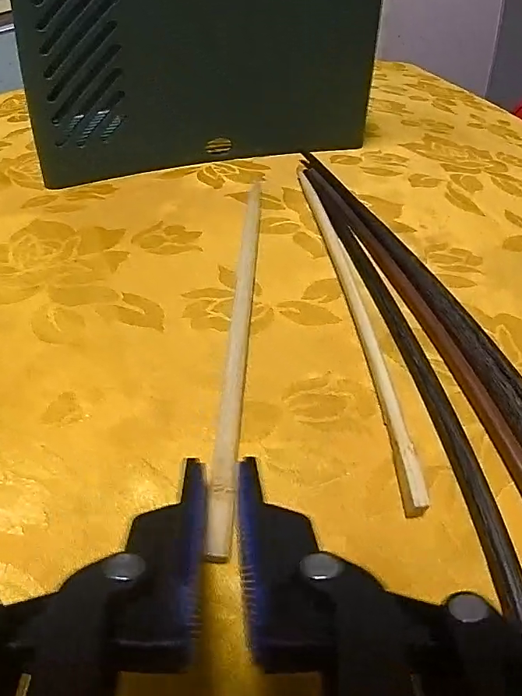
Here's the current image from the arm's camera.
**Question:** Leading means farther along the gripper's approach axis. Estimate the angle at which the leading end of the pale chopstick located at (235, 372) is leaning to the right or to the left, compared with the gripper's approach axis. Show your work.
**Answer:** Ends: upper (254, 181); lower (214, 561)
Axis, lower to upper (right, down, forward): x=0.04, y=-0.73, z=0.69
Fingers: x=-0.11, y=-0.24, z=0.96
Result: Right by 8°

